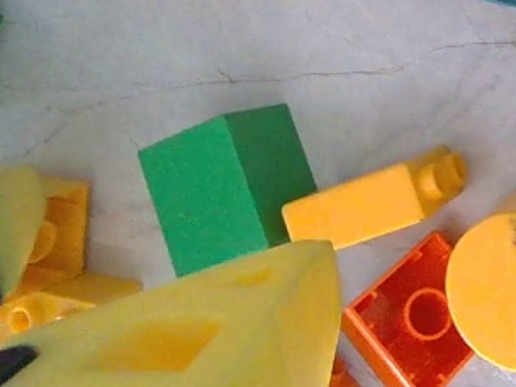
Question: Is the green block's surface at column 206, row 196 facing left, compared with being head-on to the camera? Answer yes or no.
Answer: yes

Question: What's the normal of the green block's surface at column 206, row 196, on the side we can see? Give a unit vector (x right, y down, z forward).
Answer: [-0.56, 0.19, -0.81]

